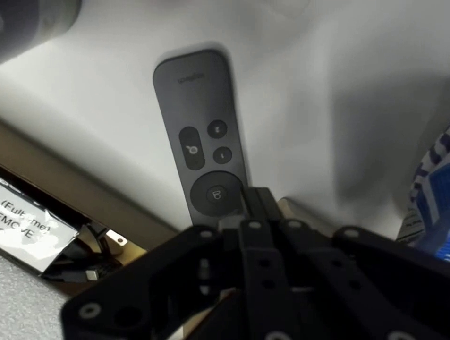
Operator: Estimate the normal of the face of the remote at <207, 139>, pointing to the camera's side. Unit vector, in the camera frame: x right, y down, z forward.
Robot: x=0.16, y=0.47, z=-0.87
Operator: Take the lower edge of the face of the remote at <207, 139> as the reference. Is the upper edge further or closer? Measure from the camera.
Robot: closer
